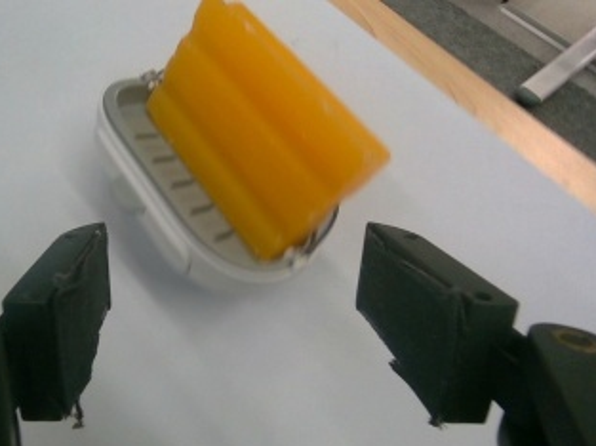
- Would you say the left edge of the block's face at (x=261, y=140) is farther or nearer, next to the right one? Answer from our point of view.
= Farther.
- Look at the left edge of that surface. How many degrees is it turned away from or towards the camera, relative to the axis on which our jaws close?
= Away by 32°.
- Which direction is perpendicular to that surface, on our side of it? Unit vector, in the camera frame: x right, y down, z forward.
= (-0.32, 0.15, -0.93)
